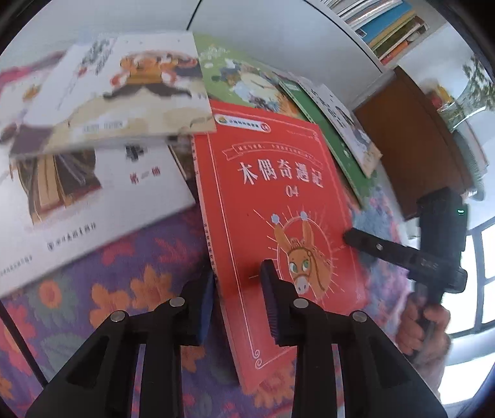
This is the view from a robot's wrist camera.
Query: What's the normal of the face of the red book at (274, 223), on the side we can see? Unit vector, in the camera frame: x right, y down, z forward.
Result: (0.51, -0.30, -0.81)
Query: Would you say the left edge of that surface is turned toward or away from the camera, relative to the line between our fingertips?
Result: Toward
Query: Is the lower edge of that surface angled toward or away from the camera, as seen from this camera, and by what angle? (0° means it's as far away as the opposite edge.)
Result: 18 degrees toward
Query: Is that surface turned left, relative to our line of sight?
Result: No
